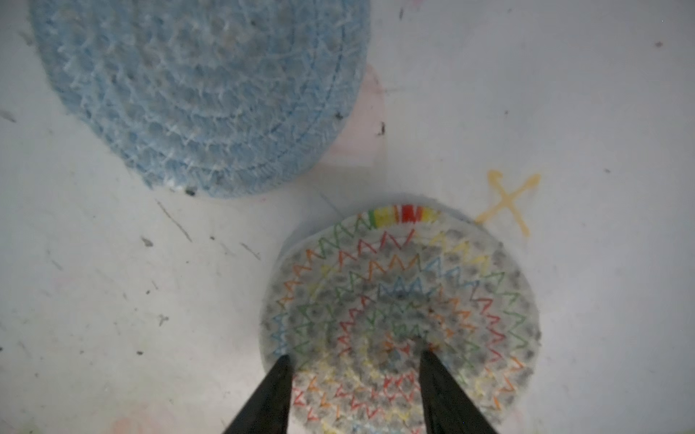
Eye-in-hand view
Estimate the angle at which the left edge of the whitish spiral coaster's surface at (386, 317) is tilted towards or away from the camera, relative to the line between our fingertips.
2° away
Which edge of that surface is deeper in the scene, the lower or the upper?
lower
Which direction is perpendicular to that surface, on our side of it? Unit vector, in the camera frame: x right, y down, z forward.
[-0.05, 0.14, -0.99]
